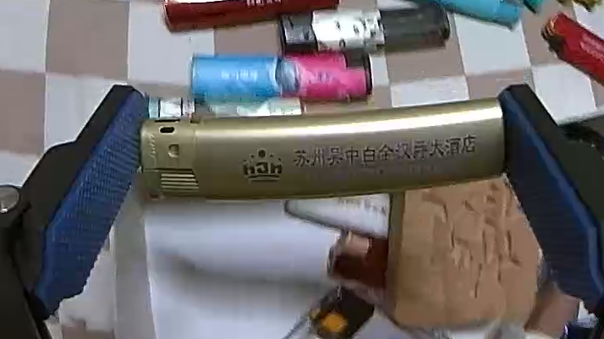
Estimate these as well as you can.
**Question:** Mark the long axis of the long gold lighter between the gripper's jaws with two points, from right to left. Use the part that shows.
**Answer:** <506, 133> and <139, 165>

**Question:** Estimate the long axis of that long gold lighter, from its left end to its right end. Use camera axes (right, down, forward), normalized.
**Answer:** x=0.99, y=-0.08, z=-0.10

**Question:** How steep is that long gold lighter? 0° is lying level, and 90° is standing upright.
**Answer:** 13 degrees.

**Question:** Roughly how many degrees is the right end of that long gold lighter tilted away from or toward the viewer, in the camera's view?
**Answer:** 3 degrees toward.

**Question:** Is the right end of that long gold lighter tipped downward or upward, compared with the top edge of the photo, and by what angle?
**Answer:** 5 degrees up.

